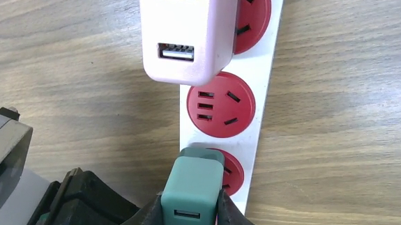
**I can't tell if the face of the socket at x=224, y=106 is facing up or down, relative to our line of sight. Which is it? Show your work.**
Normal (right, down, forward): [-0.24, 0.41, -0.88]
Result: Down

